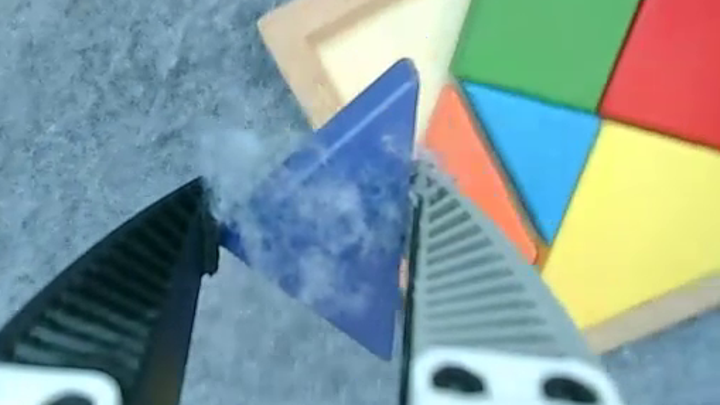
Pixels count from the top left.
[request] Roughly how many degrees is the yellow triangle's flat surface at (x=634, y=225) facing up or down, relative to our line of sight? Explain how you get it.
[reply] Normal (right, down, forward): x=0.07, y=0.43, z=-0.90
Result: 28 degrees down
